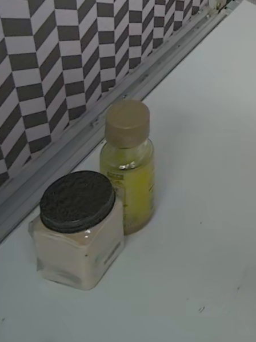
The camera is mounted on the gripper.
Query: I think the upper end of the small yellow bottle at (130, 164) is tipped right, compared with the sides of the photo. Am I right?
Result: No
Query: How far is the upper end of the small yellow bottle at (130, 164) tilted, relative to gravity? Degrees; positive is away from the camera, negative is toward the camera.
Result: 6
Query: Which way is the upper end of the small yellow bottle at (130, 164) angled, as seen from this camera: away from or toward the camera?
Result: Toward
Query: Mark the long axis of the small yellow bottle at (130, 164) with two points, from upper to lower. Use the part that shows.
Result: (119, 100) and (142, 229)
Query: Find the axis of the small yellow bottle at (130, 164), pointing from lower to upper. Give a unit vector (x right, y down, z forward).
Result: [-0.15, -0.62, -0.77]
